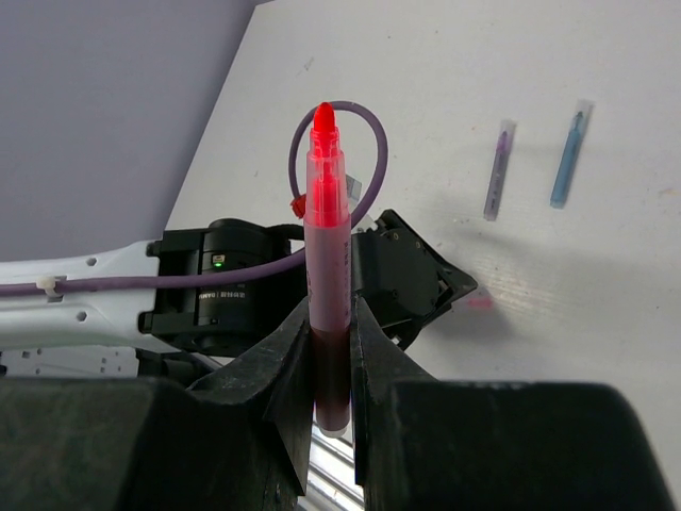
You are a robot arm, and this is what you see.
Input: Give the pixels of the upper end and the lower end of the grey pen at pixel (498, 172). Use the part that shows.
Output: (508, 120) and (489, 220)
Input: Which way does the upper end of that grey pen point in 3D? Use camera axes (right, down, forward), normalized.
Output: x=0.26, y=-0.95, z=0.17
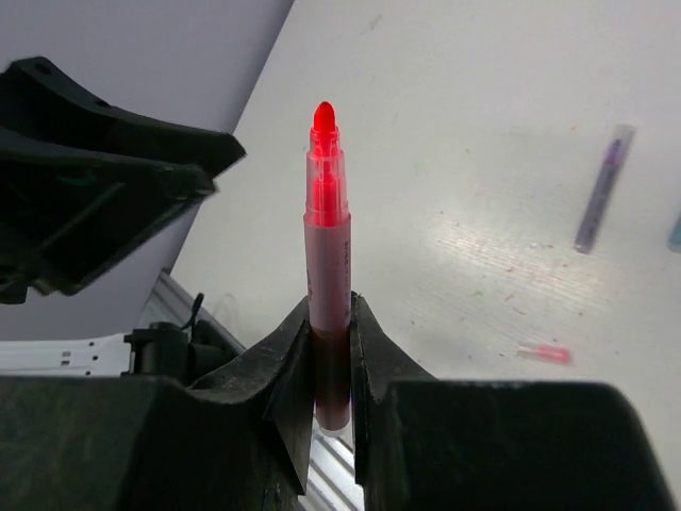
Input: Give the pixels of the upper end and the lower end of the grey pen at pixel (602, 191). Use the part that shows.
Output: (626, 125) and (579, 252)
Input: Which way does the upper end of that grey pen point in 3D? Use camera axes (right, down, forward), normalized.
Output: x=0.37, y=-0.93, z=0.03
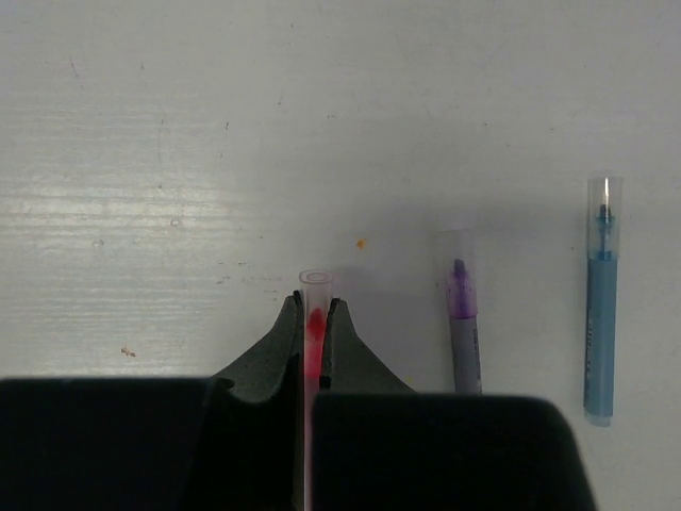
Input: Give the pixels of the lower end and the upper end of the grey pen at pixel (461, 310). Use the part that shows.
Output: (468, 393) and (454, 230)
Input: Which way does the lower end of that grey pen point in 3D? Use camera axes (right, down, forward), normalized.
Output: x=0.09, y=1.00, z=0.01
